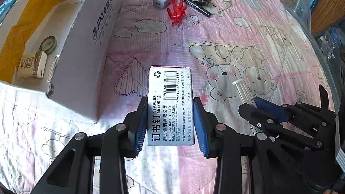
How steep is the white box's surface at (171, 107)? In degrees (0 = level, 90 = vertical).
9 deg

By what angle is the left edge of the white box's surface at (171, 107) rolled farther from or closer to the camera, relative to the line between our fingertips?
2 deg closer to the camera

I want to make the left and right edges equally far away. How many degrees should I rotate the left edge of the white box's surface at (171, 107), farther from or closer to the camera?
turn it 4 deg farther from the camera

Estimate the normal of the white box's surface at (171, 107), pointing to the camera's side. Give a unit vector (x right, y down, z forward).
(0.07, -0.19, -0.98)

